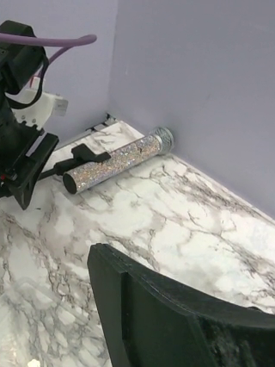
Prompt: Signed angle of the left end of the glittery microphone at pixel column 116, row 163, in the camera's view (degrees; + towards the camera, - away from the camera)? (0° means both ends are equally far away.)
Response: 39

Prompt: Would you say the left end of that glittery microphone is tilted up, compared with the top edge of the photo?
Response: No

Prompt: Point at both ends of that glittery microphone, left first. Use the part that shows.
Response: column 65, row 187 and column 172, row 136

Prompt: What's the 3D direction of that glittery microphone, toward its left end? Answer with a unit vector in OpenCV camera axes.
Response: (-0.68, 0.37, -0.63)

